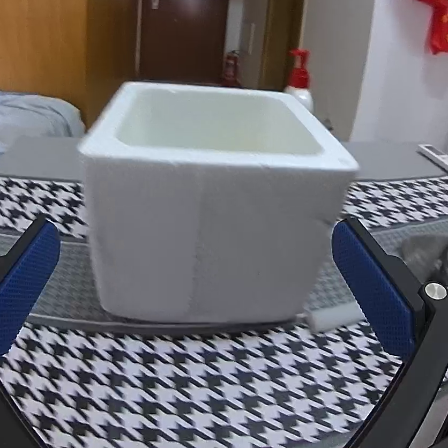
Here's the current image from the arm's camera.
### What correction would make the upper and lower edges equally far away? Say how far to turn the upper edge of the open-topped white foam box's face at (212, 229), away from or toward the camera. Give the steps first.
Normal (right, down, forward): (0.11, 0.62, -0.77)
Result: Turn it away from the camera by 40 degrees.

